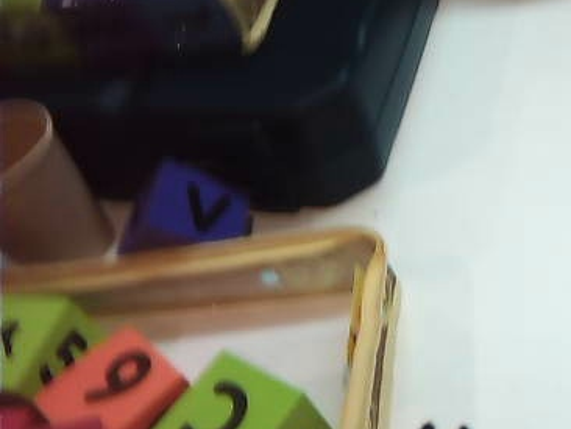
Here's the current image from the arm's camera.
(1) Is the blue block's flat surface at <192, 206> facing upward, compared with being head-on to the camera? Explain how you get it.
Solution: Normal (right, down, forward): x=0.45, y=-0.50, z=-0.74
Result: Yes
